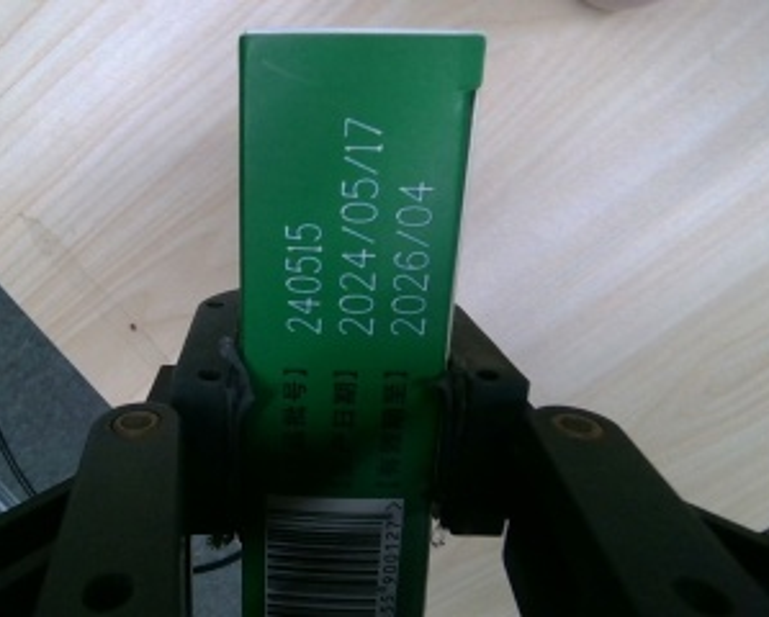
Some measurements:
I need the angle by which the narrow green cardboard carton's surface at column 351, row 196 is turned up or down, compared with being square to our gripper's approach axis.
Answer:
down by 1 degree
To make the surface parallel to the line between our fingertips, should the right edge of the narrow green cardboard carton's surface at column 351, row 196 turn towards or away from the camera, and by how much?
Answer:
turn it away from the camera by 3 degrees
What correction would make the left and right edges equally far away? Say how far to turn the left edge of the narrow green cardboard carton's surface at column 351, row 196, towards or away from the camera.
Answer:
turn it away from the camera by 4 degrees
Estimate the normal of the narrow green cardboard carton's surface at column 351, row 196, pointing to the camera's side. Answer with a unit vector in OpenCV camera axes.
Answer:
x=0.13, y=0.32, z=-0.94
